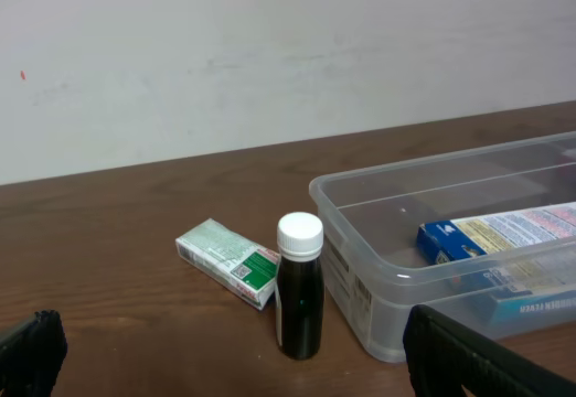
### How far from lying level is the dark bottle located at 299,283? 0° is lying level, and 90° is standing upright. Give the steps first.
Ends: lower 299,359; upper 299,213
Axis, upper to lower (right, down, forward): (0.01, 0.91, 0.41)
Up: (-0.01, -0.86, -0.51)
Result: 83 degrees

